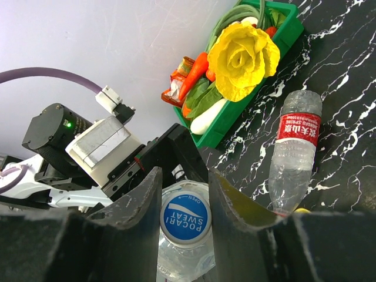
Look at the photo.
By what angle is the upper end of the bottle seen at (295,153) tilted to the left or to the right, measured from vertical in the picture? Right by 10°
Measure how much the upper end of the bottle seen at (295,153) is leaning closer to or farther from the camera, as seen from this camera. Farther by 8°
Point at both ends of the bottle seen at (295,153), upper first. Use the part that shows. (306,90) and (283,215)
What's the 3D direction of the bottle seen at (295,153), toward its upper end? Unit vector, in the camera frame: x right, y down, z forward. [0.21, -0.97, 0.09]
